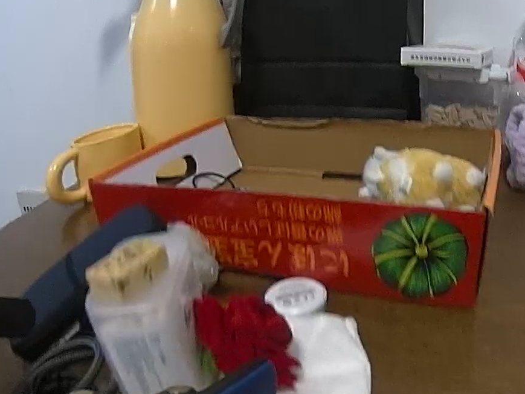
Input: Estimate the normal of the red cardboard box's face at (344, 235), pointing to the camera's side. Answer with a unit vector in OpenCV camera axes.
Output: [-0.46, 0.40, -0.79]
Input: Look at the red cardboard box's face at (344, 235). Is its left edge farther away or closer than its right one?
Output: Farther away.
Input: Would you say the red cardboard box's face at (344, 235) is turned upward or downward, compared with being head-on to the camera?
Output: Downward.
